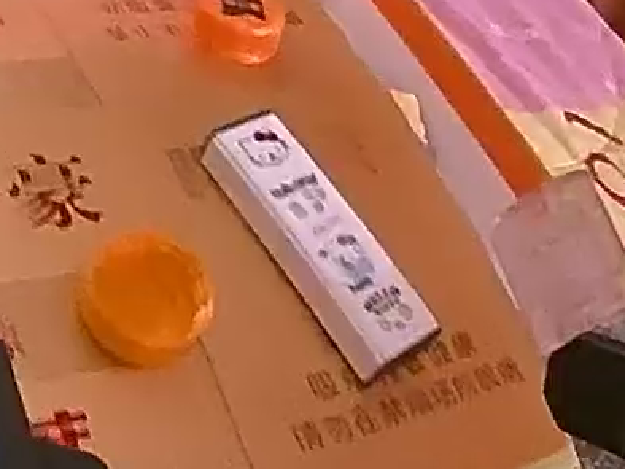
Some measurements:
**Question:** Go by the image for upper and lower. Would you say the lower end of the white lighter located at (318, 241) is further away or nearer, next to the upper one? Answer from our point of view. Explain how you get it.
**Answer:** Ends: lower (406, 362); upper (225, 122)
Axis, upper to lower (right, down, forward): [0.60, 0.76, -0.26]
Result: Nearer

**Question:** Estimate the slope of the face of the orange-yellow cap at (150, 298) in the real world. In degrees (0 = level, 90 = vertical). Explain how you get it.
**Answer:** Normal (right, down, forward): [0.44, -0.46, -0.77]
Up: [0.39, -0.62, -0.68]
Result: 11 deg

